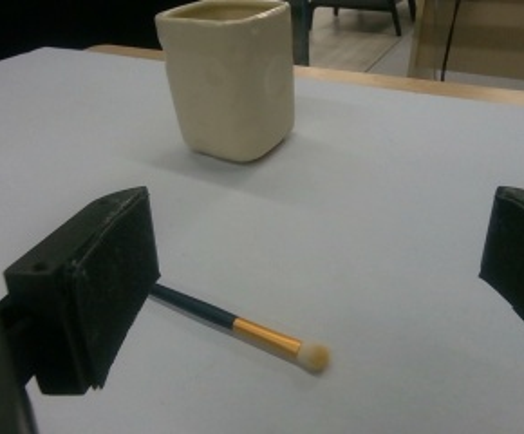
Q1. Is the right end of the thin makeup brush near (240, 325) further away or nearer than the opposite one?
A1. Nearer

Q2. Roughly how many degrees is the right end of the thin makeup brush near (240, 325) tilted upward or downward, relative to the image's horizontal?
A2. Down by 23 degrees

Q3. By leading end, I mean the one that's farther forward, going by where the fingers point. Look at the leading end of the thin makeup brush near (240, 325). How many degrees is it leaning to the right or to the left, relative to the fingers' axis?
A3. Left by 63 degrees

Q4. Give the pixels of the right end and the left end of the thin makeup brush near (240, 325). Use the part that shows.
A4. (327, 362) and (152, 288)

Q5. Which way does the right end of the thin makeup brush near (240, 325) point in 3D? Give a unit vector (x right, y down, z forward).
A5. (0.86, 0.24, -0.45)

